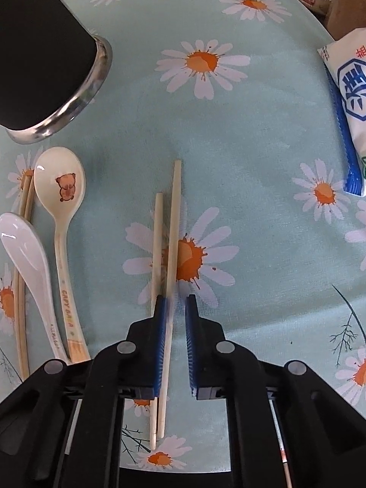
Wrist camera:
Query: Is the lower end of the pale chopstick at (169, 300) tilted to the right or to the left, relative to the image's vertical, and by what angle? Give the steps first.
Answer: Ends: lower (161, 438); upper (179, 160)
Result: 4 degrees left
